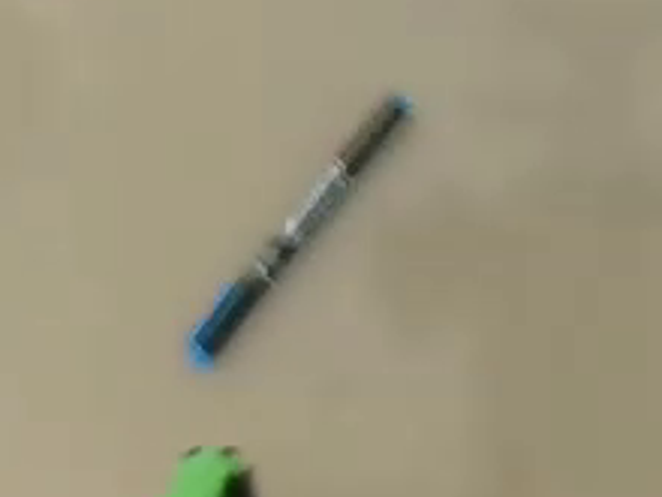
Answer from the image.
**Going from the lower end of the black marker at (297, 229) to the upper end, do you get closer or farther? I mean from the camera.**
Closer

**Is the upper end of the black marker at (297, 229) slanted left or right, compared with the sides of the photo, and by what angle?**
39° right

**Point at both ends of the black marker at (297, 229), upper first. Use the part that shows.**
(405, 98) and (192, 362)

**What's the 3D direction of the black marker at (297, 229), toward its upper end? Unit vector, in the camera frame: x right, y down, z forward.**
(0.63, -0.76, -0.14)

